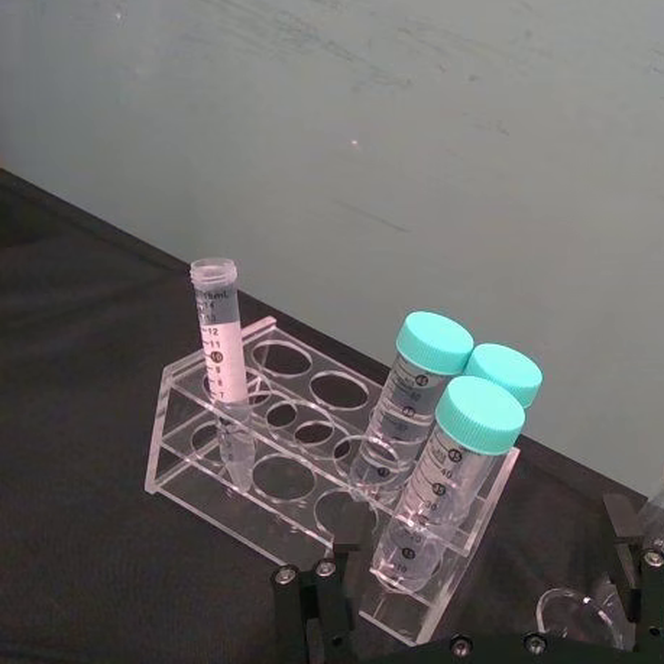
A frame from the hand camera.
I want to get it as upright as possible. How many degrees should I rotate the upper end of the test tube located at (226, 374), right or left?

Turn it 11 degrees right

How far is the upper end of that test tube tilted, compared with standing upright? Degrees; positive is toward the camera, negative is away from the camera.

-18

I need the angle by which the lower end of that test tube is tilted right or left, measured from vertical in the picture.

7 degrees right

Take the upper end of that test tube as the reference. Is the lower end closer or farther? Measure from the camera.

Farther

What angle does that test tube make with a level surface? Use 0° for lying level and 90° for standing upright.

69 degrees

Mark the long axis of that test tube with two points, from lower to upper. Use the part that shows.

(241, 492) and (212, 258)

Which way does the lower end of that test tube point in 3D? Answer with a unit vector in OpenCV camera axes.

[0.03, 0.90, 0.43]

